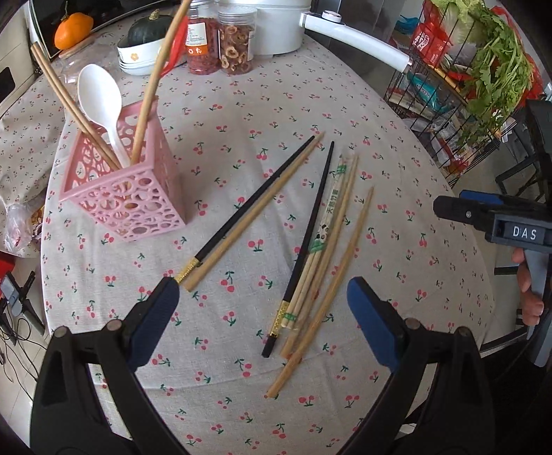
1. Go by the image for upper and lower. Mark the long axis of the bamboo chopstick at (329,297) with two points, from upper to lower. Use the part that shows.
(372,187) and (269,397)
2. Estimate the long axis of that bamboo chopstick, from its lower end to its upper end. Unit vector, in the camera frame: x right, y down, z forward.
x=0.48, y=-0.79, z=0.39
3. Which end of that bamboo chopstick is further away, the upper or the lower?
the upper end
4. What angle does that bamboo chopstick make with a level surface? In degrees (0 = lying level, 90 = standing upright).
1°
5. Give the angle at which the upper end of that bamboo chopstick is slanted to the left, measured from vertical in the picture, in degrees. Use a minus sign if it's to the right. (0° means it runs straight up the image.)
-26
